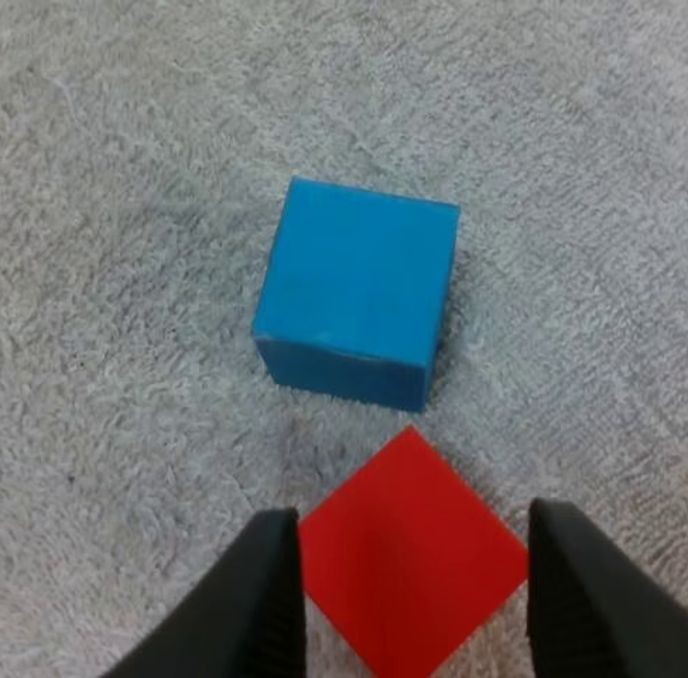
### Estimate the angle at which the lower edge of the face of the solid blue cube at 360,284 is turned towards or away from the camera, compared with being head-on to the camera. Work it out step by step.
Normal (right, down, forward): (-0.04, -0.30, -0.95)
Result: 21 degrees towards.

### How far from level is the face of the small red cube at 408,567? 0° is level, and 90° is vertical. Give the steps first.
Normal (right, down, forward): (-0.10, -0.39, -0.91)
Up: (-0.04, -0.31, -0.95)
Result: 6 degrees.

